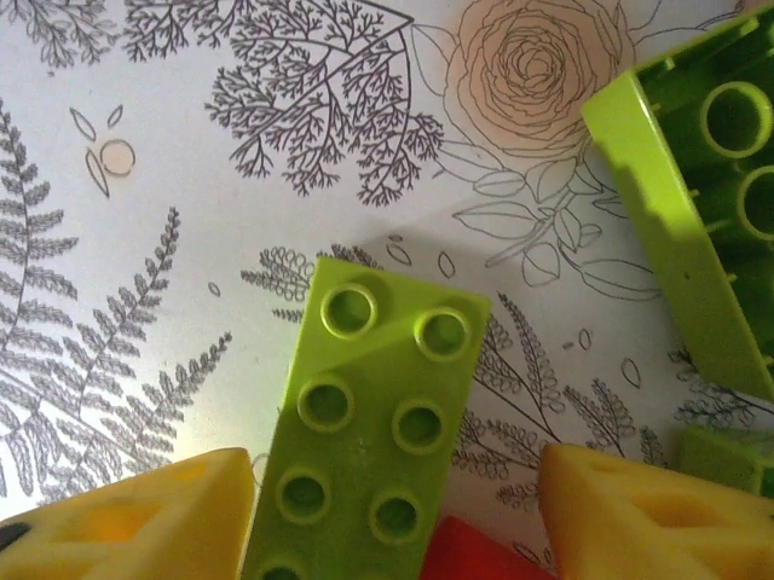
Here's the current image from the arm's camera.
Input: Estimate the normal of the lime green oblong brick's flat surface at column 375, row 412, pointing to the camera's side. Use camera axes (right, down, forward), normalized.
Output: [0.03, 0.03, -1.00]
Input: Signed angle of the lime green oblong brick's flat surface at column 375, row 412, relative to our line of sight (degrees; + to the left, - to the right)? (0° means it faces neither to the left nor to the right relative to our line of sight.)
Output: 0
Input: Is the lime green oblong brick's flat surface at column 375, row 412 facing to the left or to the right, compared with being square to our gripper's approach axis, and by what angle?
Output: 2° right
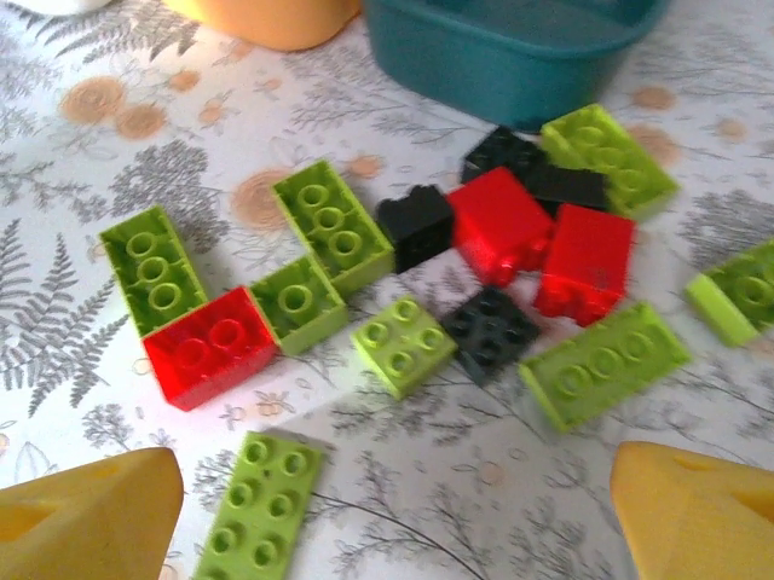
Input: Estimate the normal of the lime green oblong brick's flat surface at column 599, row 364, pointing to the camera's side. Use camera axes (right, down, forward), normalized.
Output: [-0.04, -0.40, -0.92]
